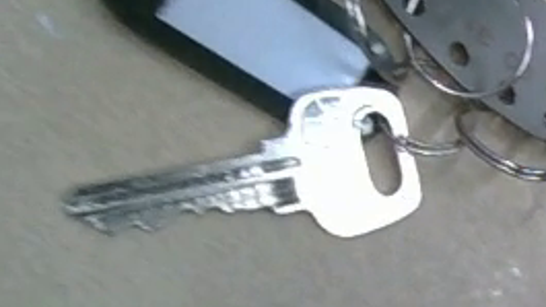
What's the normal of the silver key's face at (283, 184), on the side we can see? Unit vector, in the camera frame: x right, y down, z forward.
[0.27, -0.06, -0.96]
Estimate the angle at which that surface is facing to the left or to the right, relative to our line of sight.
16° to the right
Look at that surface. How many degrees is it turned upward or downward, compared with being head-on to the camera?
2° upward
